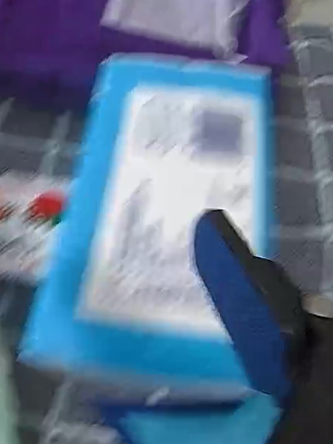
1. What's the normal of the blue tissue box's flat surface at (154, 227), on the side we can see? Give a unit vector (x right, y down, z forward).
x=0.07, y=-0.42, z=-0.90
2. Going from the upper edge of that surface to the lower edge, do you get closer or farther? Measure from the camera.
Closer
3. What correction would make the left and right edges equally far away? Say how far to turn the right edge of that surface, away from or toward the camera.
Turn it toward the camera by 3°
